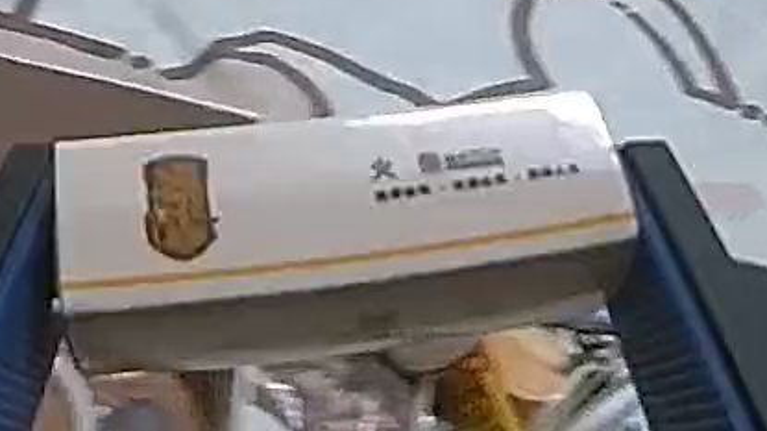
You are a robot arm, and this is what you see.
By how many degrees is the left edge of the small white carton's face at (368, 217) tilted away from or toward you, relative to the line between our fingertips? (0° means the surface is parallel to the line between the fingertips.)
4° away
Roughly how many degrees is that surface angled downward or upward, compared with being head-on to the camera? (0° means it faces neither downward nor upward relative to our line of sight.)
30° up
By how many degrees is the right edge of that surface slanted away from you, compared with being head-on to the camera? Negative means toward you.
-2
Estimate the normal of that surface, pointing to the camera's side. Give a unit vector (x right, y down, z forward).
[-0.02, -0.50, -0.87]
